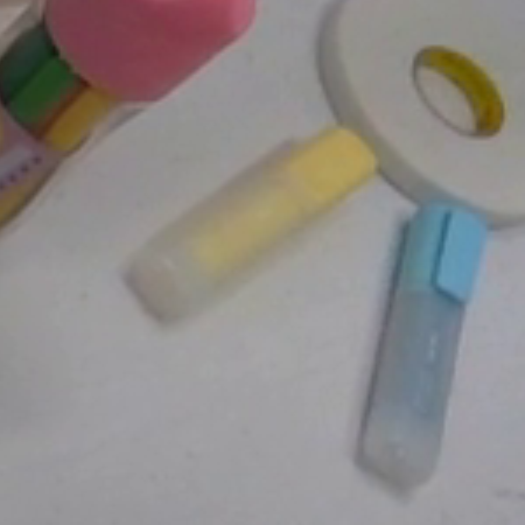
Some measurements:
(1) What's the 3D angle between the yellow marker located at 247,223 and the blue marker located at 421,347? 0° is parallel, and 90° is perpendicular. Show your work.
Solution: Ends: right 362,142; left 140,299
Axis, left to right (right, down, forward): (0.54, -0.44, 0.71)
Other ends: upper 456,205; lower 387,485
Other axis, lower to upper: (0.19, -0.73, 0.65)
Result: 27 degrees
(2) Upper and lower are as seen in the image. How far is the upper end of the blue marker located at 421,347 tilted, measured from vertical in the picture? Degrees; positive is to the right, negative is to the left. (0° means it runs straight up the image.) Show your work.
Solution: Ends: upper 456,205; lower 387,485
Result: 14
